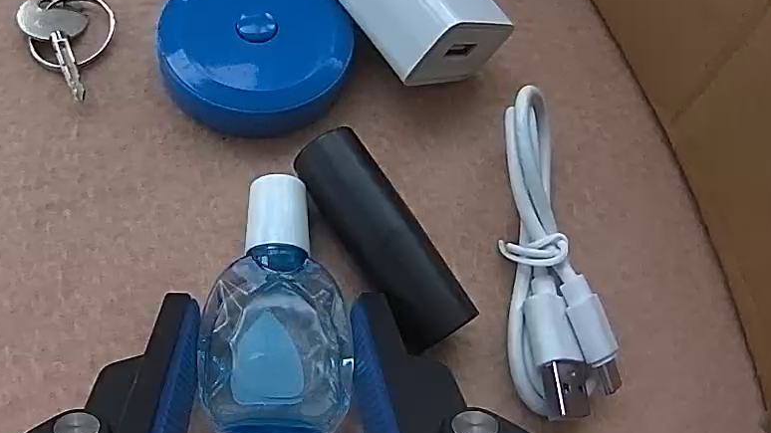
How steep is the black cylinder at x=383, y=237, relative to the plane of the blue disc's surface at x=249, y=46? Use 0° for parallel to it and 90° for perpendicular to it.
4 deg
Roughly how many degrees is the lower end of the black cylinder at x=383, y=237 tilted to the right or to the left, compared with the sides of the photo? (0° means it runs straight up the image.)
To the right by 35 deg
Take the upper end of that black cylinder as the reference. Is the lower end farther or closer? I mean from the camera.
Closer
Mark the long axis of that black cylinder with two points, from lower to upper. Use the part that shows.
x=450, y=334 and x=314, y=139
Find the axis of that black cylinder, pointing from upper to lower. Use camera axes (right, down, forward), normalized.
[0.56, 0.79, -0.26]
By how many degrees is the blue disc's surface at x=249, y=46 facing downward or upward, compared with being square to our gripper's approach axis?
Upward by 42 deg
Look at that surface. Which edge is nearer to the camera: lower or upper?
The lower edge
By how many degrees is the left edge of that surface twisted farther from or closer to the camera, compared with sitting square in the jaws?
Closer to the camera by 2 deg
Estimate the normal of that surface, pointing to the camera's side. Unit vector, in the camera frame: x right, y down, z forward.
[0.21, -0.35, -0.91]
